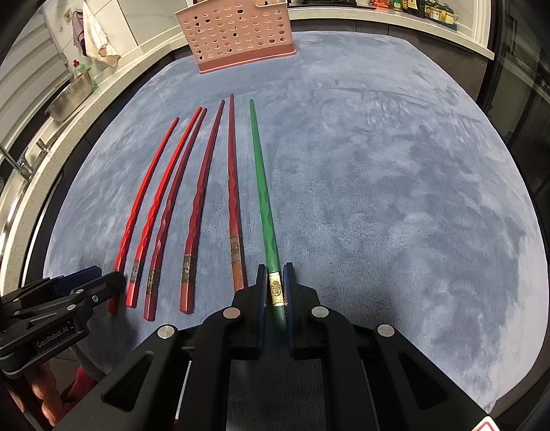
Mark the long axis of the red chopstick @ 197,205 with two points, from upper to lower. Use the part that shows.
223,100 and 186,313
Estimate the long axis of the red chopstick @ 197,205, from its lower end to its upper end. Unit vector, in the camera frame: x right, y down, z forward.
(-0.04, -0.86, 0.50)
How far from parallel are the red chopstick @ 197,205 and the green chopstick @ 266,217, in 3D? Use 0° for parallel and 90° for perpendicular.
6°
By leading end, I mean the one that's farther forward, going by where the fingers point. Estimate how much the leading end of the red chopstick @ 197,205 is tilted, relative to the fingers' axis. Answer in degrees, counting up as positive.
46
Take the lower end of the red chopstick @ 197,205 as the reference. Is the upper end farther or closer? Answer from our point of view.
farther
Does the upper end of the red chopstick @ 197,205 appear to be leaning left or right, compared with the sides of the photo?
right
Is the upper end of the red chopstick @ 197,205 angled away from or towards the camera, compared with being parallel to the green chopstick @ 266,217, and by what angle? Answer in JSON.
{"direction": "towards", "degrees": 2}
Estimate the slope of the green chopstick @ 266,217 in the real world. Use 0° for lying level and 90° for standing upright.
0°
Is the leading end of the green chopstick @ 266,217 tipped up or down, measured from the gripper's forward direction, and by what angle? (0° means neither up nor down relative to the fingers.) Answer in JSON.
{"direction": "up", "degrees": 46}
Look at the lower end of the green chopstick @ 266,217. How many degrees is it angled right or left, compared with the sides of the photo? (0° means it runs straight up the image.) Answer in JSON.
{"direction": "right", "degrees": 8}
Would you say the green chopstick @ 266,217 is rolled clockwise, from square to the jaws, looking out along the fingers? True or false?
false
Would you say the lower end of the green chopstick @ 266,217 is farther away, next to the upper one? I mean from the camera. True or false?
false
